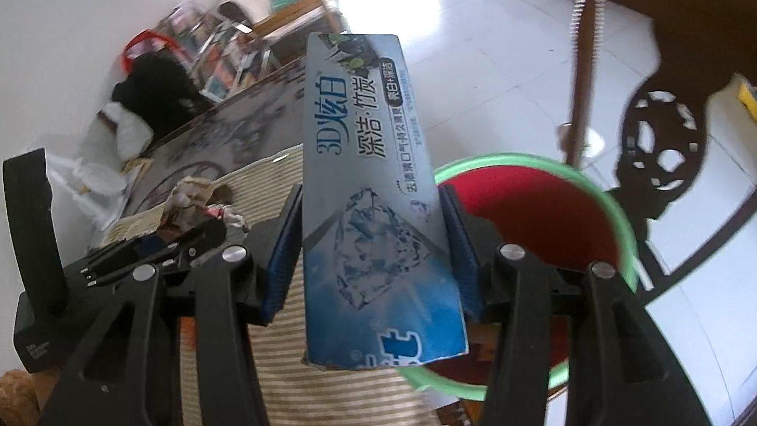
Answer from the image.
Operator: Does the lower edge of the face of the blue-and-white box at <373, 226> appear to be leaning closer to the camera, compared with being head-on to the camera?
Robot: yes
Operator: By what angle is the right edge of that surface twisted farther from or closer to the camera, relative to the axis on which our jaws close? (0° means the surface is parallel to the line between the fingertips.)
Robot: 7° farther from the camera
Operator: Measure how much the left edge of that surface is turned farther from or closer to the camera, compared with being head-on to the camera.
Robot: 8° closer to the camera
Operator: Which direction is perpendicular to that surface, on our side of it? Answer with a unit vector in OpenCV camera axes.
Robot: (0.15, -0.37, -0.92)
